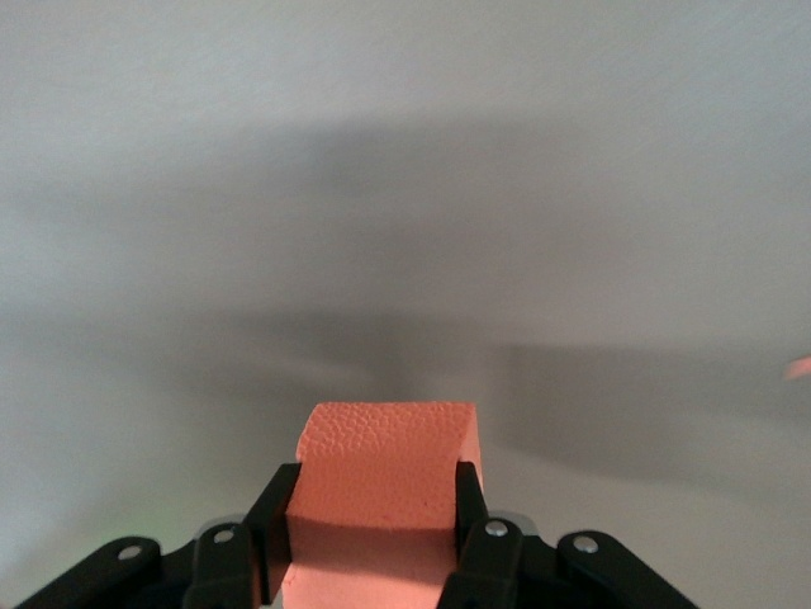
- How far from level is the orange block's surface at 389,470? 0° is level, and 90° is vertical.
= 84°
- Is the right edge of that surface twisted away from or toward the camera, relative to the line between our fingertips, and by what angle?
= 3° toward
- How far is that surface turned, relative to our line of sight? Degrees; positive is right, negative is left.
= -6
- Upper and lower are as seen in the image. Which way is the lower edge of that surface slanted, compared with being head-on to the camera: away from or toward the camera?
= toward
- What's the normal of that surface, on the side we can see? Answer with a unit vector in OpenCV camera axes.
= (-0.06, -0.89, -0.44)
